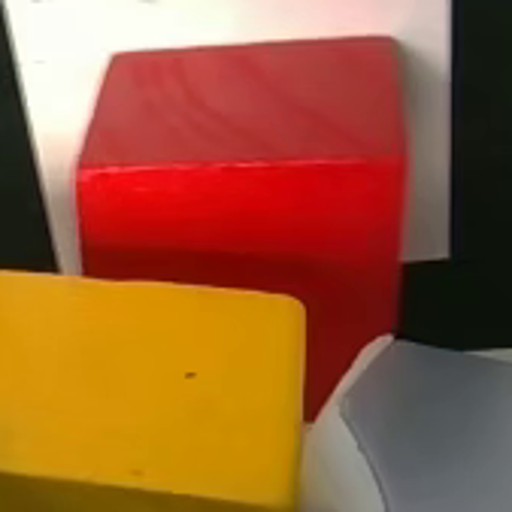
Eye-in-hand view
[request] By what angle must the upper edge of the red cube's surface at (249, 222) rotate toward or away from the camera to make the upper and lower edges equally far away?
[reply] Turn it 26 degrees away from the camera
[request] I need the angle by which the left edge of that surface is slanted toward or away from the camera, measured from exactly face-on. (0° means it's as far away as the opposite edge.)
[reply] 2 degrees away from the camera
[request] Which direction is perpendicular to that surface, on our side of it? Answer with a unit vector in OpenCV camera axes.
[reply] [-0.03, 0.47, -0.88]
